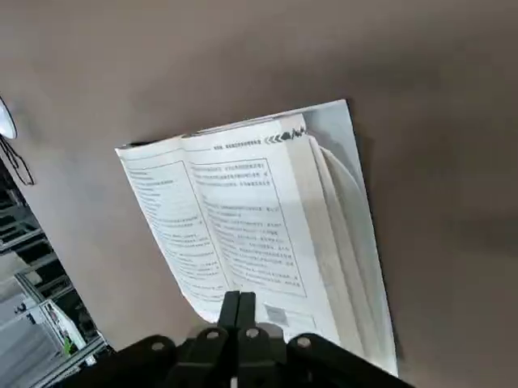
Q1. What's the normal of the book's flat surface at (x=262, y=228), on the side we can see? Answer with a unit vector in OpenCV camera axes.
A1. x=-0.65, y=0.39, z=-0.65

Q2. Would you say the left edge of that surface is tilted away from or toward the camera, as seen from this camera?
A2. Away.

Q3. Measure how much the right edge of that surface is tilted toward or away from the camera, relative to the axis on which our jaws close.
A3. 40 degrees toward.

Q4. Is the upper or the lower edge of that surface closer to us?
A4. Upper.

